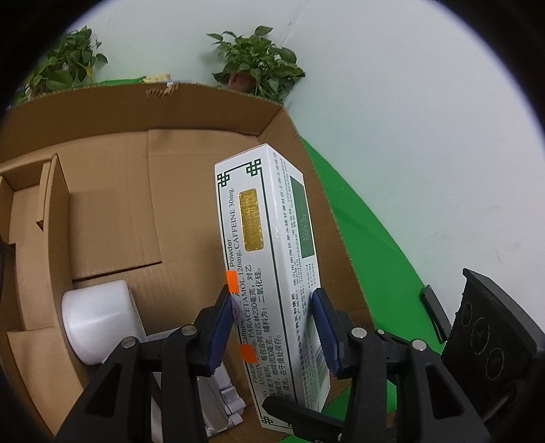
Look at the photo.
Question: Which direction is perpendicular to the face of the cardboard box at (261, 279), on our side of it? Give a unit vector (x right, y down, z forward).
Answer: x=-0.38, y=-0.08, z=-0.92

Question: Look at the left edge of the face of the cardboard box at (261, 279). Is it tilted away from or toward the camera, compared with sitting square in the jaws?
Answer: Away

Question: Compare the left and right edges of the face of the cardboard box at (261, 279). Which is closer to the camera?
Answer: Right

